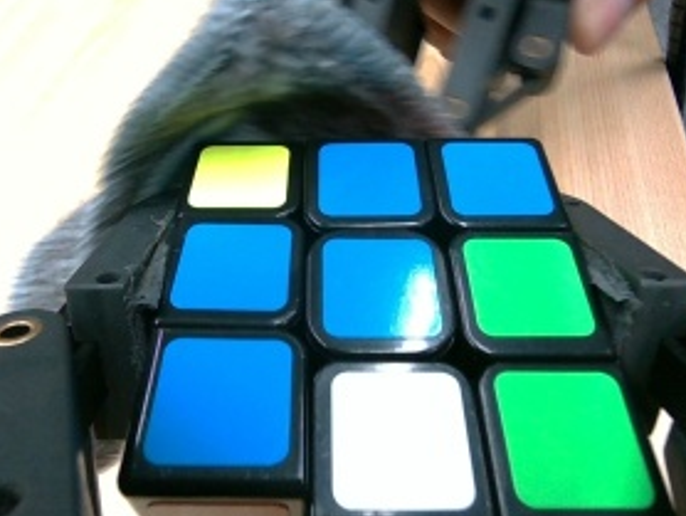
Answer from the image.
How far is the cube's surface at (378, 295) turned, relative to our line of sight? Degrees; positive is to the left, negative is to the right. -4
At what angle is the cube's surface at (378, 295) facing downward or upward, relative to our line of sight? 34 degrees up
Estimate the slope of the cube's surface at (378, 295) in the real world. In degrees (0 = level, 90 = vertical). 8 degrees
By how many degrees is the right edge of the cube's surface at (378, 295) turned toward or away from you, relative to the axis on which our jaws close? 2 degrees toward
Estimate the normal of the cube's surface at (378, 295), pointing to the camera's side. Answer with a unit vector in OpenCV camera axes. (0.00, -0.61, -0.79)
